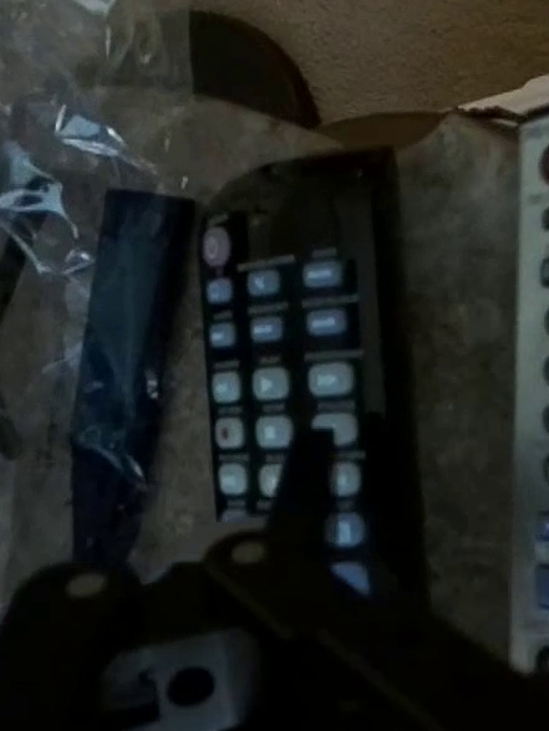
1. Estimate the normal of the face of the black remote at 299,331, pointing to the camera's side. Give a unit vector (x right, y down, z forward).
x=-0.54, y=0.01, z=-0.84
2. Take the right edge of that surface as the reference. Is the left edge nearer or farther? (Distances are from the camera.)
farther
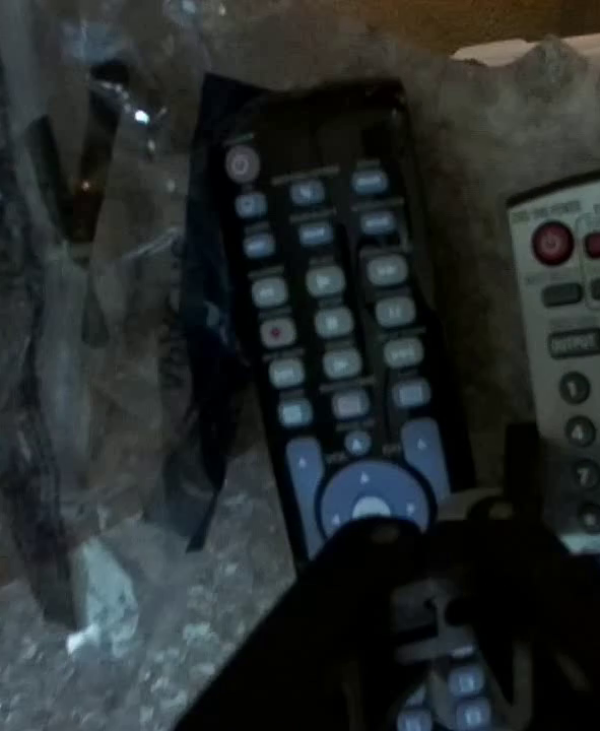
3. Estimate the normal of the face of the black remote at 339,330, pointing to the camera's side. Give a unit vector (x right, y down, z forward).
x=-0.39, y=0.07, z=-0.92
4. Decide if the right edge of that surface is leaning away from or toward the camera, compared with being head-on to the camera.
toward
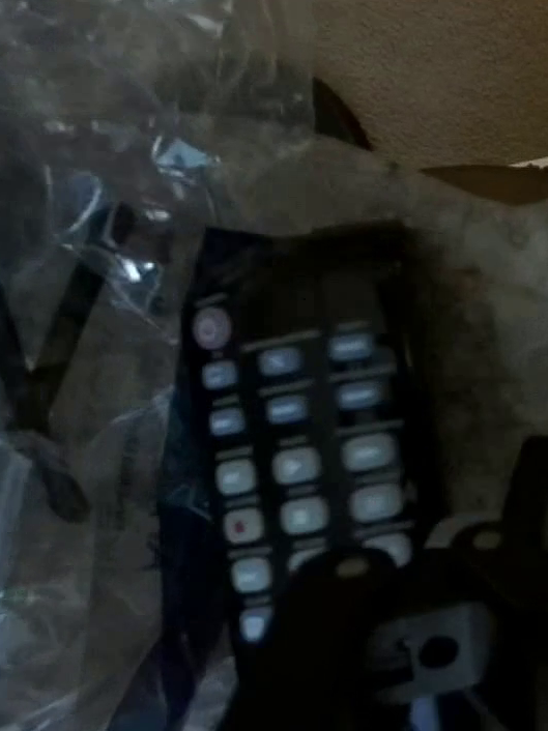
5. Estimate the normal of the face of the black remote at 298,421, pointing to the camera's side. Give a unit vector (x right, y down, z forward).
x=-0.54, y=-0.02, z=-0.84
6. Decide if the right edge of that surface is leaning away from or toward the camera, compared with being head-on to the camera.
toward
